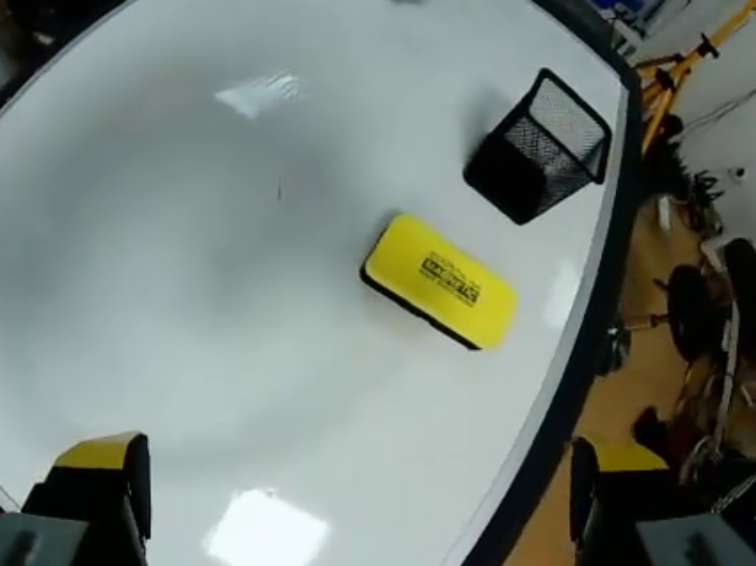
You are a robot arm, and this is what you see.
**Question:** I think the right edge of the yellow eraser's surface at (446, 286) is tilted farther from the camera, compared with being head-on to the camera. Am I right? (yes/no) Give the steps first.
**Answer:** Normal (right, down, forward): (0.25, -0.21, -0.95)
Result: Yes.

